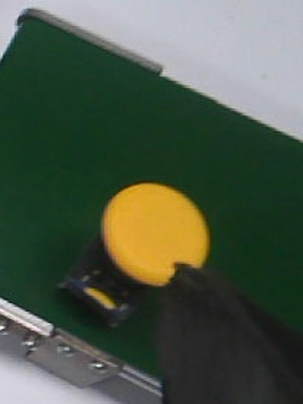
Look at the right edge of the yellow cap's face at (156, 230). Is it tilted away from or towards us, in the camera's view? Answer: away
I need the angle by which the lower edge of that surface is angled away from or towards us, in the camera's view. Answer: towards by 15 deg
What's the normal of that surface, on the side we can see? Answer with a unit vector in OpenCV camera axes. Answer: x=0.26, y=-0.29, z=-0.92
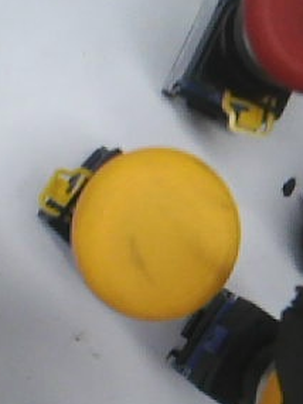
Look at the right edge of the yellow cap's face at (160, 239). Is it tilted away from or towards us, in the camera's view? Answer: away
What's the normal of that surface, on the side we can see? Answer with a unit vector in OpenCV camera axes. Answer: x=0.24, y=0.01, z=-0.97
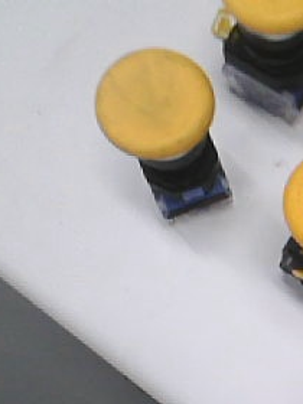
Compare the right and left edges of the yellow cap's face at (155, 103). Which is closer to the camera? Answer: right
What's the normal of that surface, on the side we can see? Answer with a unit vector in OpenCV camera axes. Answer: x=-0.17, y=-0.33, z=-0.93
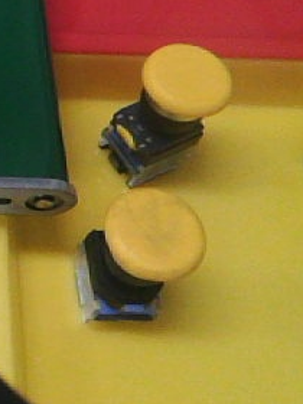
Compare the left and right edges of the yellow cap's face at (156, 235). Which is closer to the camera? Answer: left
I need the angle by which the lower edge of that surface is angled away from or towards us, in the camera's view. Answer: towards by 23 deg
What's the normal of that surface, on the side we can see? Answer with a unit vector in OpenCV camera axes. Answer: x=0.31, y=-0.41, z=-0.86
